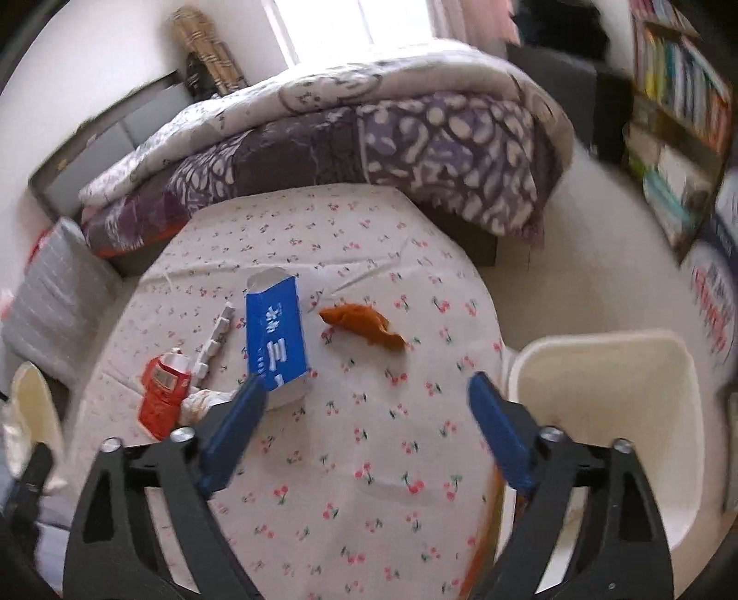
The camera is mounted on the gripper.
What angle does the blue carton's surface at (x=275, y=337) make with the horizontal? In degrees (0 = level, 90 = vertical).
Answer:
2°.
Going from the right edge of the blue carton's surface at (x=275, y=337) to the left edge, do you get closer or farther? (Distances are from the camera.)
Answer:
Farther.
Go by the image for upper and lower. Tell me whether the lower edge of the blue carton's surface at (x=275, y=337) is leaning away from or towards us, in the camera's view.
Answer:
Towards us.
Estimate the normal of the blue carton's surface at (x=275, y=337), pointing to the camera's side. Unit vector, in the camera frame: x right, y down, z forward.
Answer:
[-0.27, -0.54, -0.80]
